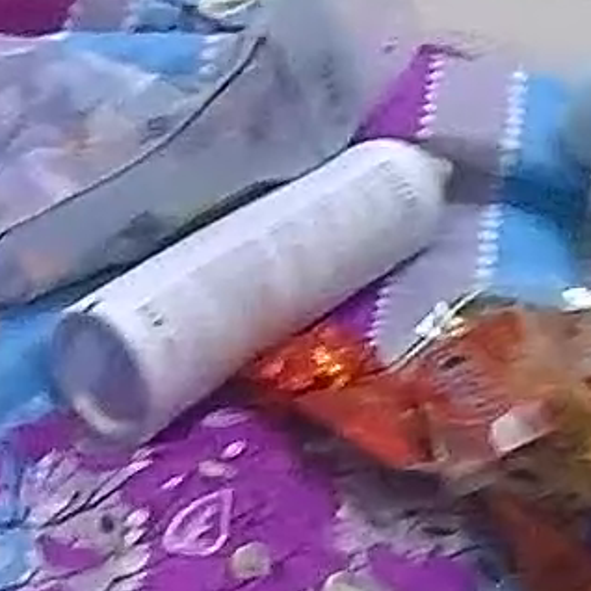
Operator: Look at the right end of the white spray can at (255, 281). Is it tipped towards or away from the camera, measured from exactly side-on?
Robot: Away from the camera
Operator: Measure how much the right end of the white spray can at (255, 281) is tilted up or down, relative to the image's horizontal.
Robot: Up by 33°
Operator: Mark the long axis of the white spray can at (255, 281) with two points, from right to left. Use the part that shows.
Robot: (450, 162) and (68, 409)
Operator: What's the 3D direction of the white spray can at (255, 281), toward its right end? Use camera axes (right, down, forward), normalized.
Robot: x=0.63, y=-0.40, z=0.67
